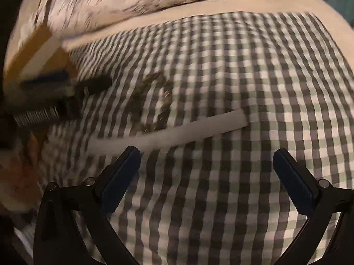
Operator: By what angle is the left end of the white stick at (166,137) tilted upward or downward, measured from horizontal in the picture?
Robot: Down by 12°
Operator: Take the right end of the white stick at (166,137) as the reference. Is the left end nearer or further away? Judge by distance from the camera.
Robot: Further away
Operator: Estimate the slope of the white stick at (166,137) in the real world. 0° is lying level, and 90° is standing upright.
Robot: 0°
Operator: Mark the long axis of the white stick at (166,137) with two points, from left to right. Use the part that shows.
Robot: (86,151) and (246,118)
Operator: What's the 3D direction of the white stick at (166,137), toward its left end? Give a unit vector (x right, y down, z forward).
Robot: x=-0.95, y=0.22, z=0.23
